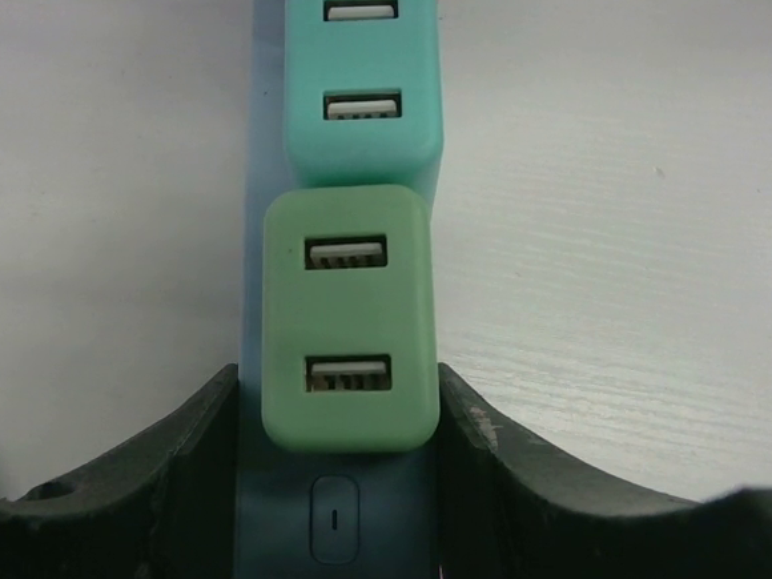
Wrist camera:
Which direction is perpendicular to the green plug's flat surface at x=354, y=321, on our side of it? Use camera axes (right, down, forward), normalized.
[0.00, -0.22, -0.97]
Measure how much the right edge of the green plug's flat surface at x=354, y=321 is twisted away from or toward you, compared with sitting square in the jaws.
Toward by 4 degrees.
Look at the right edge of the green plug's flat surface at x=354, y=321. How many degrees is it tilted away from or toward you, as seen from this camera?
Toward by 3 degrees.
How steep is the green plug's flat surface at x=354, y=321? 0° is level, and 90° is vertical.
7 degrees.
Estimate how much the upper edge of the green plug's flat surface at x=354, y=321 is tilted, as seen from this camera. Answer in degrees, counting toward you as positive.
-10
